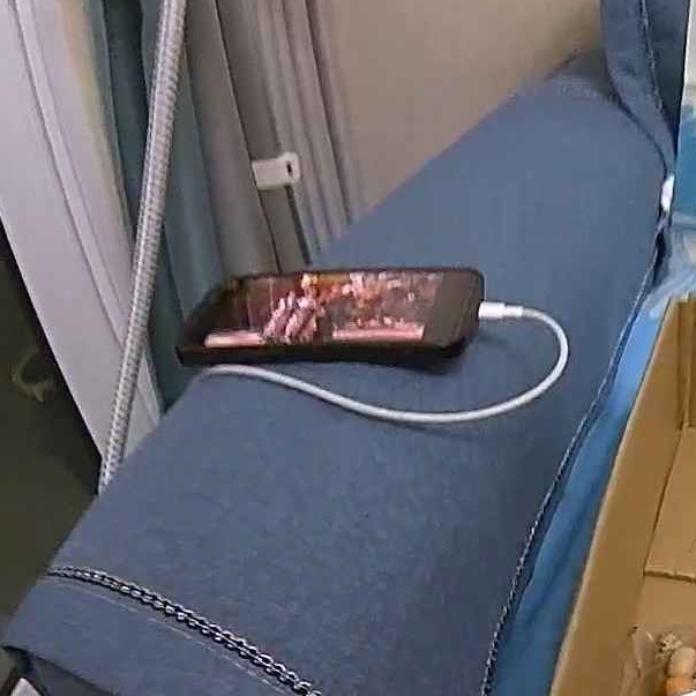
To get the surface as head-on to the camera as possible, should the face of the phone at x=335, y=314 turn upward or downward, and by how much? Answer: turn it down by 59°
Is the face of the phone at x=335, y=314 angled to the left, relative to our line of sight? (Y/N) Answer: Y
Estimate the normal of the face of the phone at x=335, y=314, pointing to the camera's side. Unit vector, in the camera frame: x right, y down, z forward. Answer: (-0.17, -0.82, -0.55)
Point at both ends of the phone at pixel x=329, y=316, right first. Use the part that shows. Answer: x=482, y=313 and x=177, y=327
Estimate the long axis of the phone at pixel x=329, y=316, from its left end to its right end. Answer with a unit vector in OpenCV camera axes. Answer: (0.96, -0.01, -0.27)
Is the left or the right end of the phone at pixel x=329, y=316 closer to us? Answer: right
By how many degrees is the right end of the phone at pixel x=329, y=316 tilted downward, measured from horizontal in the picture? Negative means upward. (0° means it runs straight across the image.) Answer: -3
